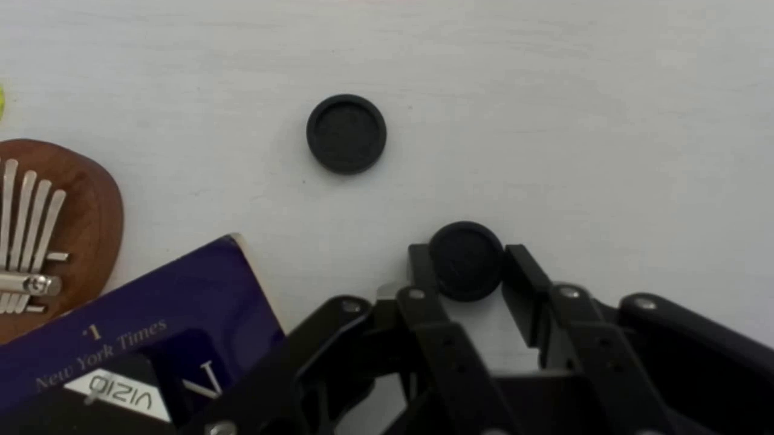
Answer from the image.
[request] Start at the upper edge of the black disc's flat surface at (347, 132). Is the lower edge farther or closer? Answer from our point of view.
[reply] closer
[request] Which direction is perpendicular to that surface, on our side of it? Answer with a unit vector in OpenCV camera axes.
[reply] x=0.07, y=-0.14, z=-0.99
